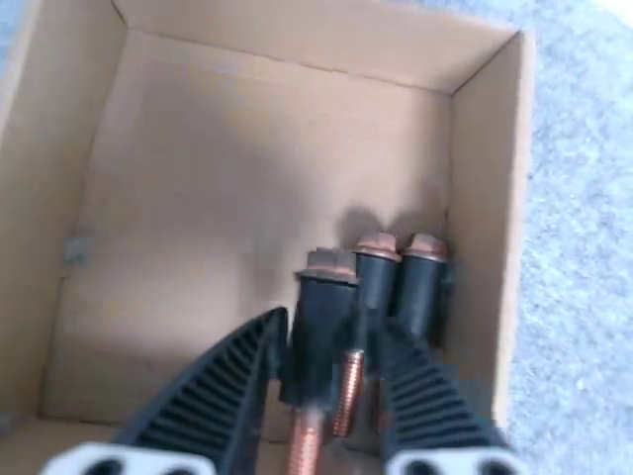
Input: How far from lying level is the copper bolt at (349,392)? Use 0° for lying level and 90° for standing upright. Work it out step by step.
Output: Ends: upper (356,349); lower (340,437)
Axis, lower to upper (right, down, forward): [0.12, -0.92, -0.37]
Up: [0.11, -0.13, -0.99]
Result: 30°
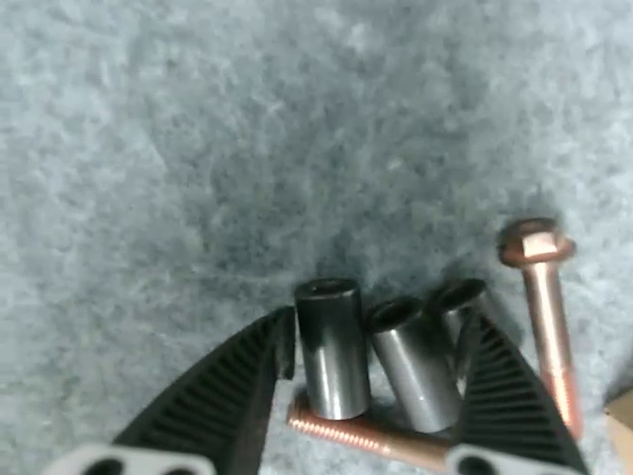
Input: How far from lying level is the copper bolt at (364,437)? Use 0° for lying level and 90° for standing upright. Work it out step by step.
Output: Ends: right (448,456); left (286,419)
Axis, left to right (right, down, forward): [0.97, 0.23, -0.01]
Up: [0.14, 0.18, -0.97]
Result: 11°
